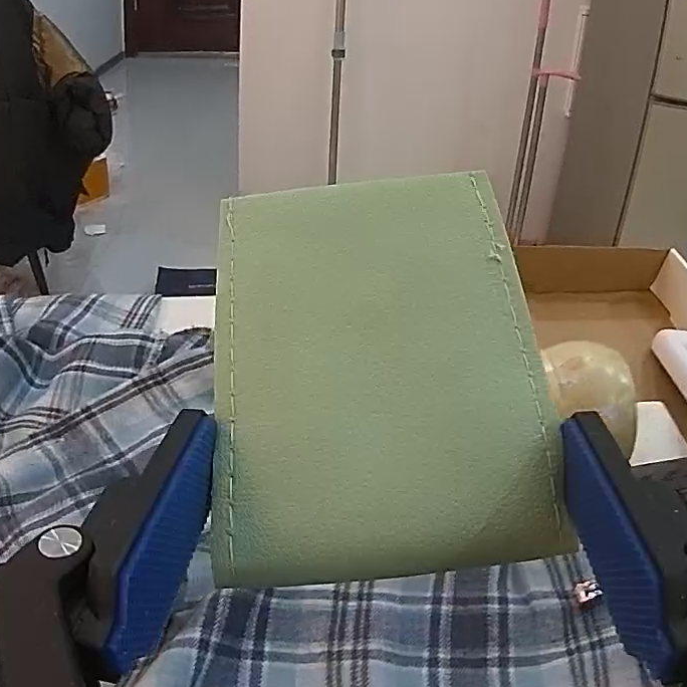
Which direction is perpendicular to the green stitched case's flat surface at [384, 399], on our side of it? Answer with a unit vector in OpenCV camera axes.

x=-0.08, y=-0.51, z=-0.86

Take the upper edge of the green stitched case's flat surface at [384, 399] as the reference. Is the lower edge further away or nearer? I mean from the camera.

Nearer.

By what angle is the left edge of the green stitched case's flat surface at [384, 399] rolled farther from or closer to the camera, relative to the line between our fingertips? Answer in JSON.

{"direction": "farther", "degrees": 2}

